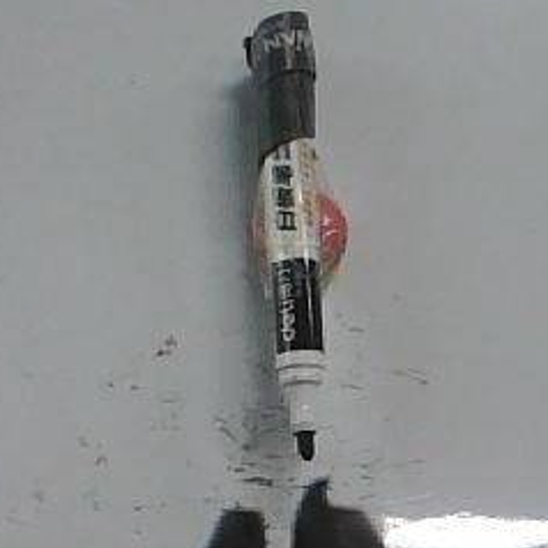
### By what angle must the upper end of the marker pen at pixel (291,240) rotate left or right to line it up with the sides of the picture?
Turn it right by 4 deg

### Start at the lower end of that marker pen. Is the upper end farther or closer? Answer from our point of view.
Farther

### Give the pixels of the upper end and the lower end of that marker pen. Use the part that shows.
(277,13) and (305,459)

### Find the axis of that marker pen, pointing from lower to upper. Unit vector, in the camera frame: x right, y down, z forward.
x=-0.06, y=-0.97, z=0.24

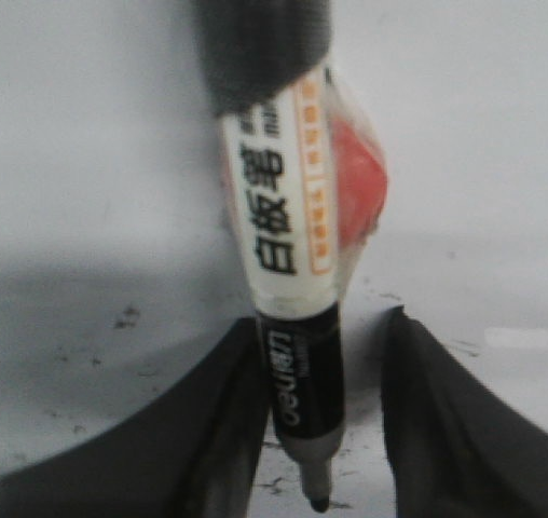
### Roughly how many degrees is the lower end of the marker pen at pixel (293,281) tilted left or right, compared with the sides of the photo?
Right by 7 deg

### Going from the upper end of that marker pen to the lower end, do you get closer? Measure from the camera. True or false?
False

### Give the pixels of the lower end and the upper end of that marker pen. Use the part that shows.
(321,511) and (267,68)

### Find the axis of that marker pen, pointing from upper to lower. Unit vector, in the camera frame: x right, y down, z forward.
x=0.12, y=0.88, z=0.45

